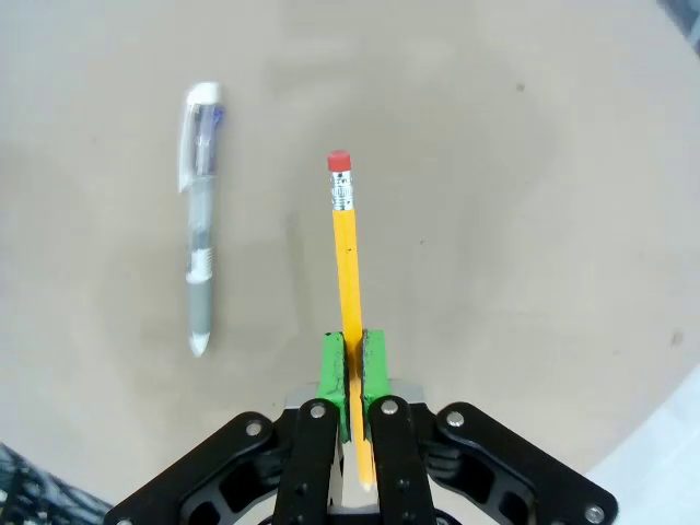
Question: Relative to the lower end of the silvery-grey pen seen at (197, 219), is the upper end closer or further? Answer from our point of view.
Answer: Closer.

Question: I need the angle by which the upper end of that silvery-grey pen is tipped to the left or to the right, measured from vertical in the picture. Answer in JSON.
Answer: {"direction": "left", "degrees": 1}

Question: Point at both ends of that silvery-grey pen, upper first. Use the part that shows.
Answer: (200, 82) and (205, 355)

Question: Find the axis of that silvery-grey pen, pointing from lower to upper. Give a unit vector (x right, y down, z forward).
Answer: [0.12, -0.90, -0.42]

